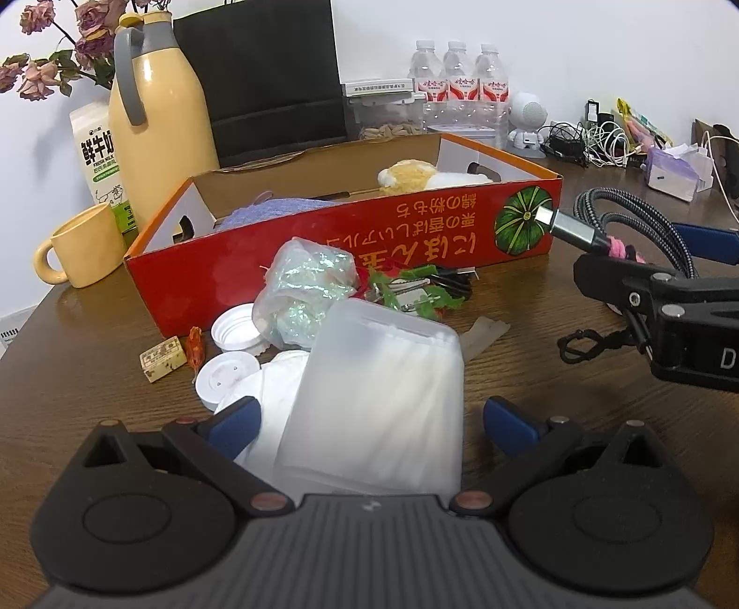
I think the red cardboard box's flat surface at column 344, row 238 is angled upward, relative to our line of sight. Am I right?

No

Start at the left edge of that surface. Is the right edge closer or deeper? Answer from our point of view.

Deeper

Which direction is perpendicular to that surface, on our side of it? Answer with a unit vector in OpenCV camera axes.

(0.27, 0.60, -0.76)

